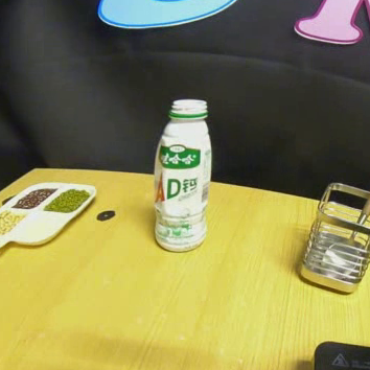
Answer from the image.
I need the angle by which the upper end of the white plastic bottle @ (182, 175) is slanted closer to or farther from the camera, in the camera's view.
17° closer
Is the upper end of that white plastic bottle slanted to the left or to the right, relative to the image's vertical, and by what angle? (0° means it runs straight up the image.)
3° right
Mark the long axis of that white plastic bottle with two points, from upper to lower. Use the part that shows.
(190, 99) and (182, 251)
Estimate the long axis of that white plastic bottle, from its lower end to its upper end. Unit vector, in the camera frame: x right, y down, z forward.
x=0.01, y=-0.95, z=-0.31
